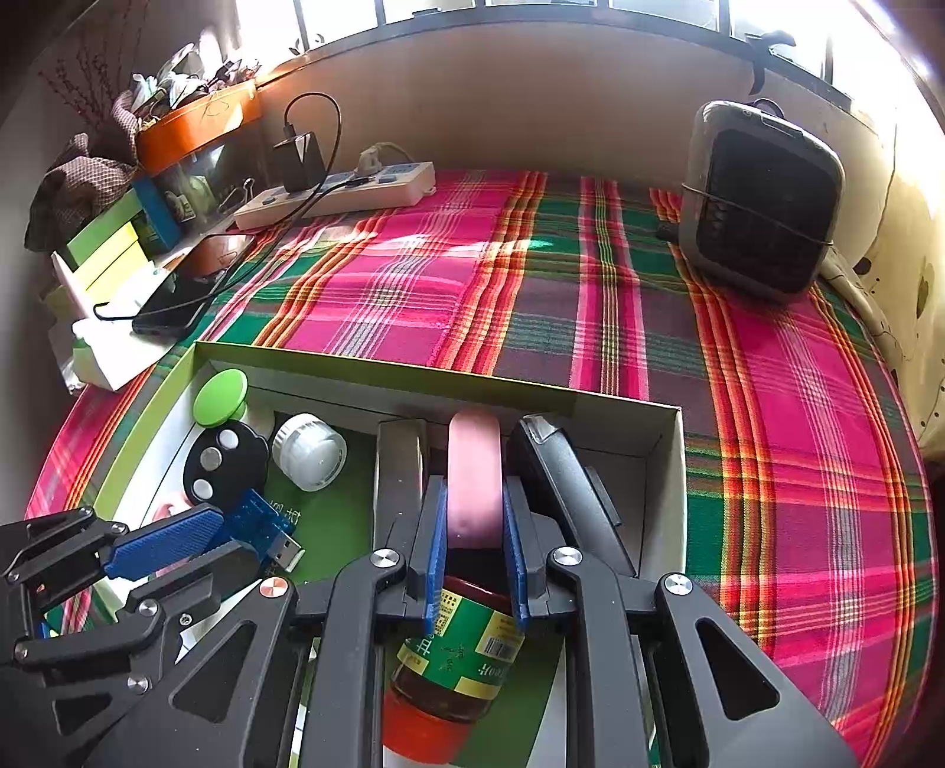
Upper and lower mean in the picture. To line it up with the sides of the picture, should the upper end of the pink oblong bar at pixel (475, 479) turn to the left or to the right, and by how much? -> Turn it right by 1 degree
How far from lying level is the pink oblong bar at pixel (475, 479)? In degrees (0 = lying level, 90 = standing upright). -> 7 degrees
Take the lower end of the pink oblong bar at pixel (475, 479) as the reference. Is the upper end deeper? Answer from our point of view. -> Yes
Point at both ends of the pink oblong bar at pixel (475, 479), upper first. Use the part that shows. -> (474, 409) and (476, 549)
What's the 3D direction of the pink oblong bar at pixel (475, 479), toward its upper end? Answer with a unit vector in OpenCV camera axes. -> (-0.01, -0.84, 0.54)
